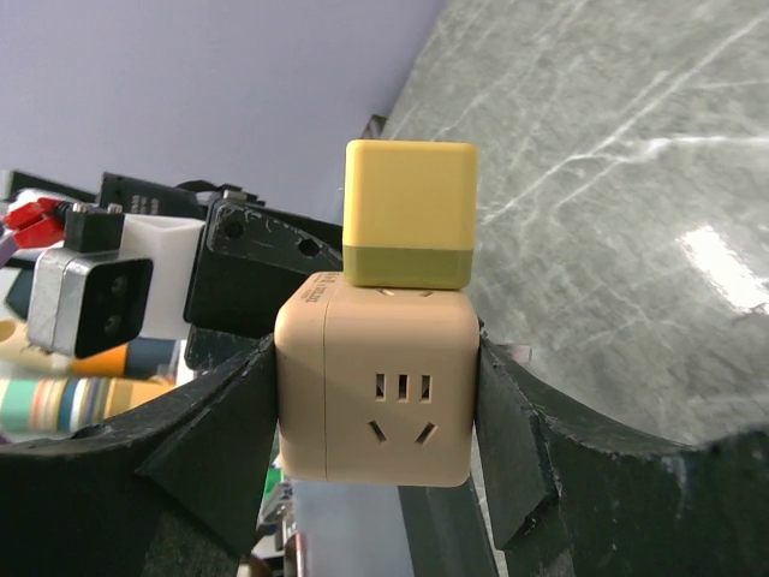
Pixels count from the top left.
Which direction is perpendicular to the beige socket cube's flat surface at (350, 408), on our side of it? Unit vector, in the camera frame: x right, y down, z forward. [-0.08, 0.22, -0.97]
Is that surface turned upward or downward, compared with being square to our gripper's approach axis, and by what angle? Up by 38°.
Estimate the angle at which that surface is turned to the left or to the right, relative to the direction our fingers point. Left by 4°.
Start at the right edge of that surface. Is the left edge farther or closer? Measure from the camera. Farther.
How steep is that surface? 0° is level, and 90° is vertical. 63°.
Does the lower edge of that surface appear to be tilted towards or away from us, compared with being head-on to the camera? Away.
